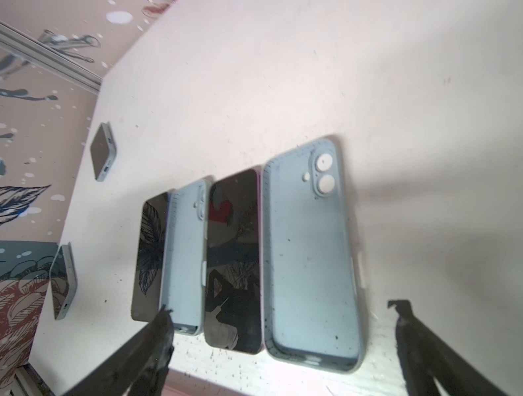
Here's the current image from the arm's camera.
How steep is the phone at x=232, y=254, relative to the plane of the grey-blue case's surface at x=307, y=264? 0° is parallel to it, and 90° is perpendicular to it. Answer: 2 deg
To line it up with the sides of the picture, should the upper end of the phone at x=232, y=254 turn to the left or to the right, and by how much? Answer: 0 deg
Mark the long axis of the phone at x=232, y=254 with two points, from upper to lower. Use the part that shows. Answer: x=232, y=168 and x=232, y=356
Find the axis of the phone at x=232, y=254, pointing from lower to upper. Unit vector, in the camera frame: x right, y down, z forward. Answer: [-0.04, -0.96, 0.28]
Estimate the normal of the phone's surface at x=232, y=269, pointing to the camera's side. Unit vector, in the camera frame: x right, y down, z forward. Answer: [-0.63, -0.20, -0.75]
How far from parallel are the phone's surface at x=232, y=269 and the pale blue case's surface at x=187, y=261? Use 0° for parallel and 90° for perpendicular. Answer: 1 deg
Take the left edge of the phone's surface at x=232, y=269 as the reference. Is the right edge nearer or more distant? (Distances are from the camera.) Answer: nearer
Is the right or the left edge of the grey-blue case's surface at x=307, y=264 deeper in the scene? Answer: left
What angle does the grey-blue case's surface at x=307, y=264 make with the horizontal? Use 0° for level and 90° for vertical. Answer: 0 deg
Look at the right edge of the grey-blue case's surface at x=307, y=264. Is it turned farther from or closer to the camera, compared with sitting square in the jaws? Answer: closer
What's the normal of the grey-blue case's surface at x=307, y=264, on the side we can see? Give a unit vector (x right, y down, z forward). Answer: [-0.63, -0.22, -0.75]
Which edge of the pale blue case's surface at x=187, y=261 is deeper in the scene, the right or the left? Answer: left
